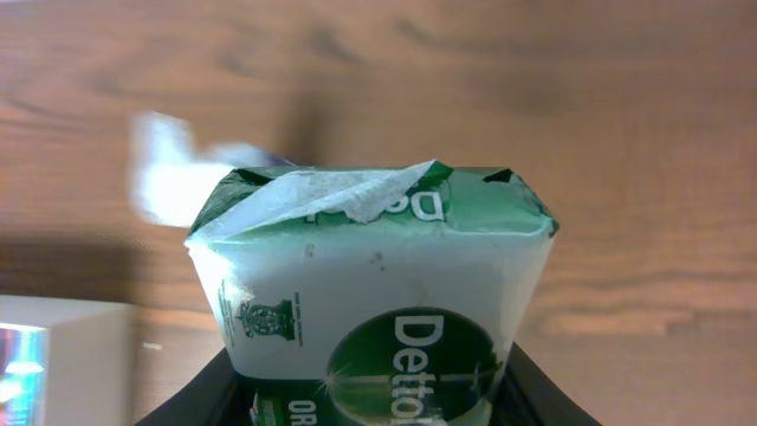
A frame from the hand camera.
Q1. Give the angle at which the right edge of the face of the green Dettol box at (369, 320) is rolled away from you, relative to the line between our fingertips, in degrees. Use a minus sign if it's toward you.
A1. 2

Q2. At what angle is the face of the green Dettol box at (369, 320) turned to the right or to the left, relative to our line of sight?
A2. To the right by 1°

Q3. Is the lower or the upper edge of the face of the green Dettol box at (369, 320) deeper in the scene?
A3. The lower edge

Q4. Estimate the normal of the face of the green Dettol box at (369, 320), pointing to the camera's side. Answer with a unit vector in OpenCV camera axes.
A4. x=0.03, y=0.38, z=-0.92

